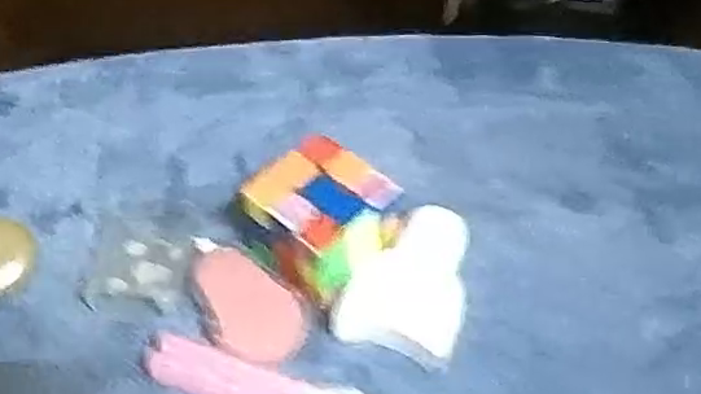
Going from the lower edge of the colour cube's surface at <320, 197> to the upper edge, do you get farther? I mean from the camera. Yes
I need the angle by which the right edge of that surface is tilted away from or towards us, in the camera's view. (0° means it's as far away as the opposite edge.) 6° towards us
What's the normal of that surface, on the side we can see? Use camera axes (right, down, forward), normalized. (-0.05, -0.64, -0.77)
